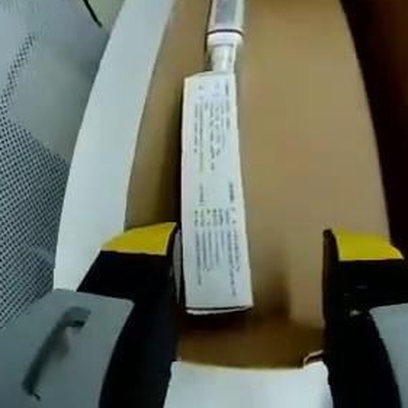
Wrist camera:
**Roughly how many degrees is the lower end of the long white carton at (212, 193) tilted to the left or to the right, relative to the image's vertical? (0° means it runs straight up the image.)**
To the right by 4°.

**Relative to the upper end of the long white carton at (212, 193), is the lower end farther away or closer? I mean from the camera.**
Closer.

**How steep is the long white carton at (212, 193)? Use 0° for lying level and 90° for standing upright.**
1°.

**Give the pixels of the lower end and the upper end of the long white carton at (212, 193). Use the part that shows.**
(222, 312) and (206, 73)

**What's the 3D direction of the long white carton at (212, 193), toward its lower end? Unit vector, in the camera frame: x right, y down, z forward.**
x=0.04, y=0.96, z=-0.26

